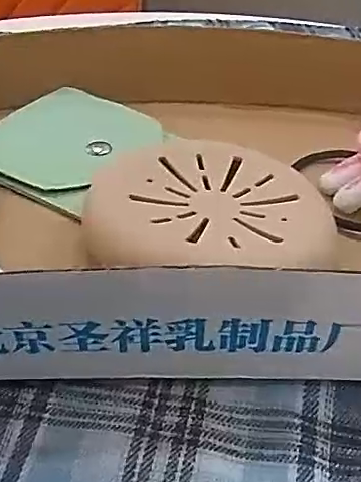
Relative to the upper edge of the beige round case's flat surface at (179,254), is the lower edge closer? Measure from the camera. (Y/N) Y
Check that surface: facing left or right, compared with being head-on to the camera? Right
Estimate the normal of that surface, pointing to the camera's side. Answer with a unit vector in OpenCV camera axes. (0.10, -0.78, -0.61)
